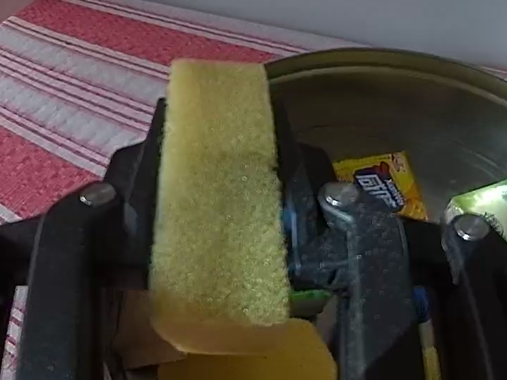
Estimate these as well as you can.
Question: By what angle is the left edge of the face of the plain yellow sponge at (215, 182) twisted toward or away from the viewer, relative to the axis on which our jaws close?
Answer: 1° toward the viewer

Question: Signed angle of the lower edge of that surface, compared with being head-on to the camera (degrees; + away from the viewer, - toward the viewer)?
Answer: -35

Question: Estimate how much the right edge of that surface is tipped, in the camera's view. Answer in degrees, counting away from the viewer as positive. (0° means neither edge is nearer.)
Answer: 1

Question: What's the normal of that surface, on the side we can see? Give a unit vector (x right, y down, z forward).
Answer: [0.08, -0.56, -0.83]

